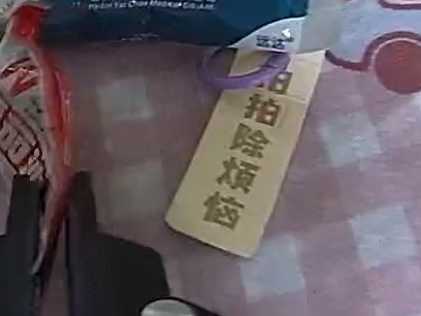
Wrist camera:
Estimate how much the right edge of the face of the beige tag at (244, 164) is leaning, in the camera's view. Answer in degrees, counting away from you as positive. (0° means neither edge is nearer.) -2
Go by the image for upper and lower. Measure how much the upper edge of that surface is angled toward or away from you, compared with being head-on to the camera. 27° away
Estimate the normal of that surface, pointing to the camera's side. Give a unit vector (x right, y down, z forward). (-0.08, -0.46, -0.88)
